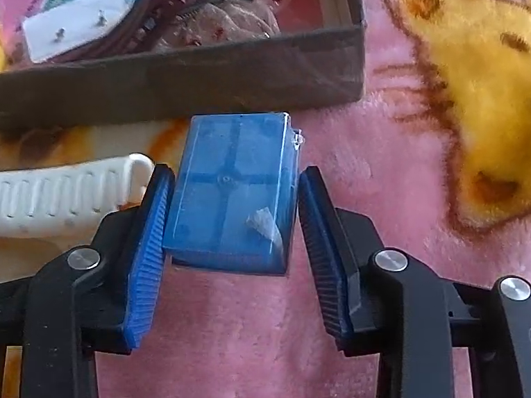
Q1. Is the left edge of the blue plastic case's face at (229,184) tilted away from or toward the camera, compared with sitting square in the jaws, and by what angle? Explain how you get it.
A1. Normal (right, down, forward): (-0.17, -0.34, -0.92)
Line between the fingertips: (1.00, -0.01, 0.07)
Result: 14 degrees away.

